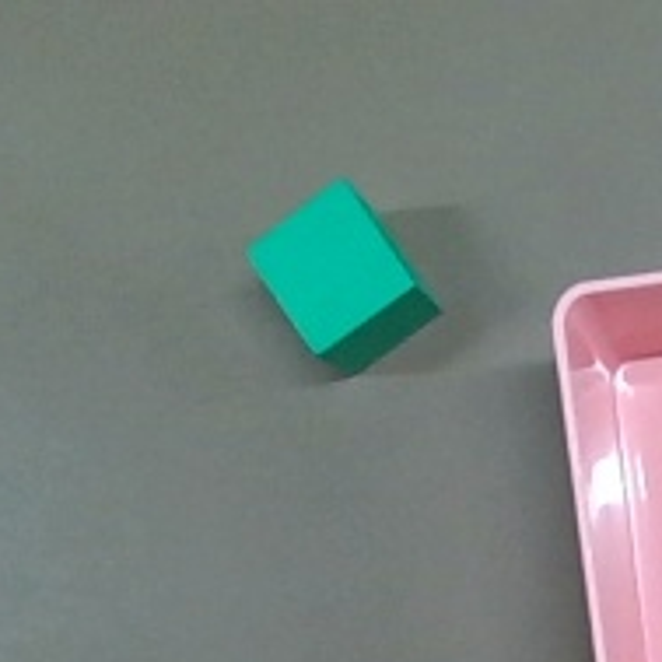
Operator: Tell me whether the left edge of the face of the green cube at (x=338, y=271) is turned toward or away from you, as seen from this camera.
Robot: Away from me
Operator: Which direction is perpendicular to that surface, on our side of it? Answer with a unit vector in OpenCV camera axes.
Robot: x=-0.29, y=-0.06, z=-0.95
